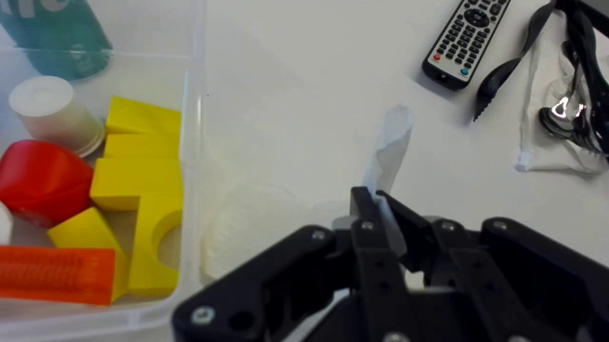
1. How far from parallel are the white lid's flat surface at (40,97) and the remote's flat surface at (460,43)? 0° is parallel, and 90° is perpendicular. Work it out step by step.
Normal (right, down, forward): x=0.15, y=-0.48, z=-0.87
Other normal: x=0.14, y=-0.46, z=-0.88
Result: 1 degree
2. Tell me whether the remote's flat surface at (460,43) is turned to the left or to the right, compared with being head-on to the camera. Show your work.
Normal (right, down, forward): x=0.14, y=-0.46, z=-0.88
Result: Right
